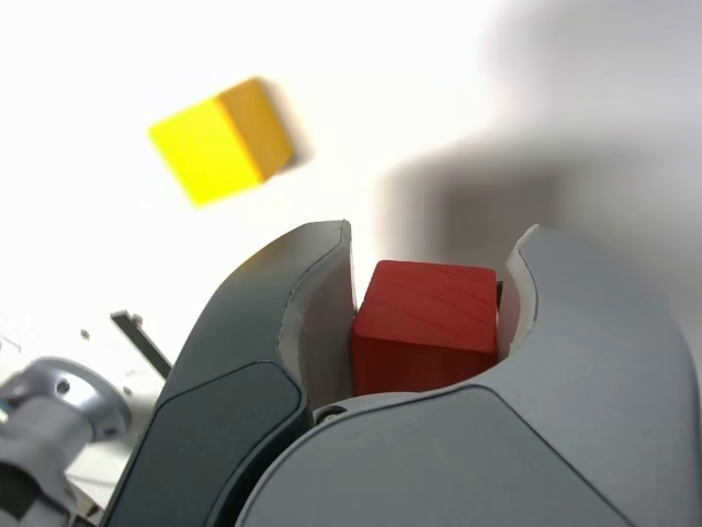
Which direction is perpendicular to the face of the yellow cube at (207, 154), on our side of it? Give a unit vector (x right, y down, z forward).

(-0.22, 0.53, -0.82)

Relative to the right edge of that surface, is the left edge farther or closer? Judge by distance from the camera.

farther

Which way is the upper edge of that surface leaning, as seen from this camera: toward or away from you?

toward

